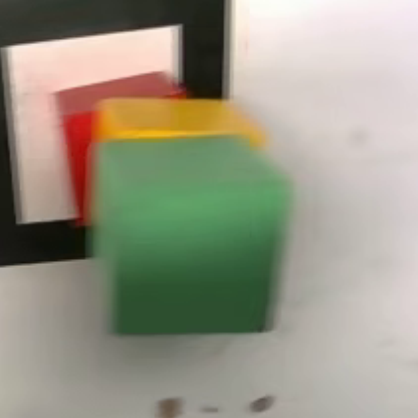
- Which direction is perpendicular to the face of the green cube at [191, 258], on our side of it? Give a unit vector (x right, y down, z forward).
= [0.25, 0.35, -0.90]
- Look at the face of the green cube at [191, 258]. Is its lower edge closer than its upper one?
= No.
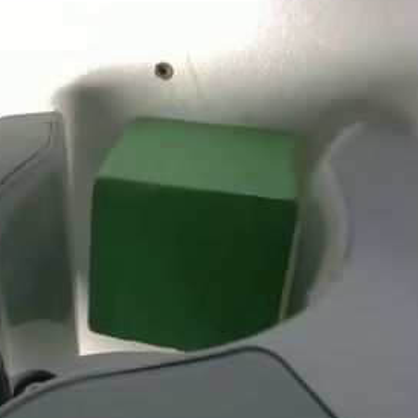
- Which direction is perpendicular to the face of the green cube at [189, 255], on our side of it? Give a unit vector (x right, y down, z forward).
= [-0.08, 0.28, -0.96]
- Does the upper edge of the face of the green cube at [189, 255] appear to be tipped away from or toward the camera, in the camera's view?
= Toward the camera.
